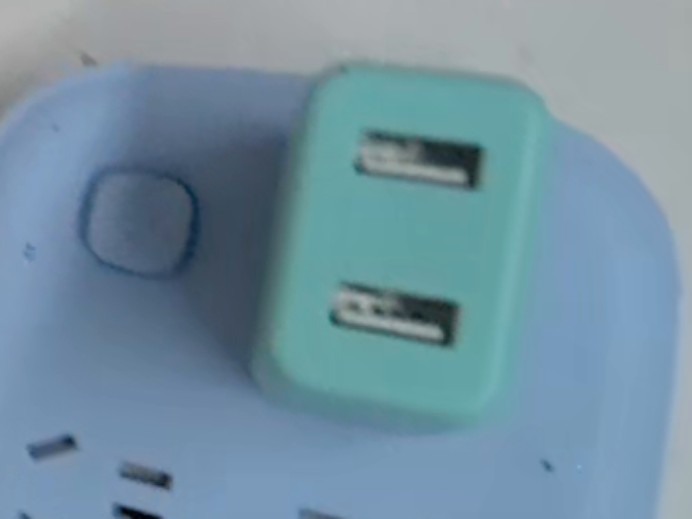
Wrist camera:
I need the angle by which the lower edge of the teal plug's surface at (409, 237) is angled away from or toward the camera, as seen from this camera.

toward the camera by 6 deg

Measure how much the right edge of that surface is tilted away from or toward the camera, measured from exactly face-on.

away from the camera by 6 deg

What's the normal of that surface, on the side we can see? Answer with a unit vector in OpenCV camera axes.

[0.08, -0.09, -0.99]

